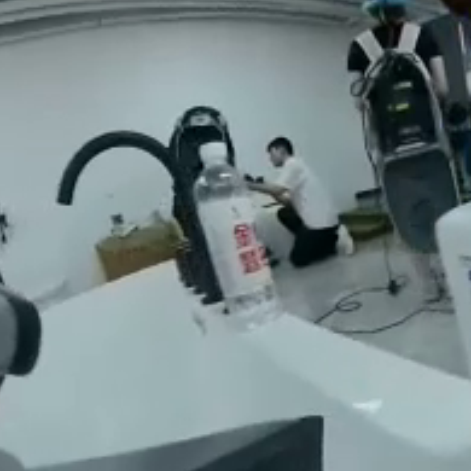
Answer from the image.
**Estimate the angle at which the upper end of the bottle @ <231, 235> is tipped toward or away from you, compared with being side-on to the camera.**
toward by 1°

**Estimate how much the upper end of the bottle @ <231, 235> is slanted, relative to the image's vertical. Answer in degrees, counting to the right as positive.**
-15

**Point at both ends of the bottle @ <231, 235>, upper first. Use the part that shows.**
<210, 142> and <259, 323>

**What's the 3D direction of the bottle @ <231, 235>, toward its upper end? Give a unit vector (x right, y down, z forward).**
[-0.26, -0.96, -0.02]

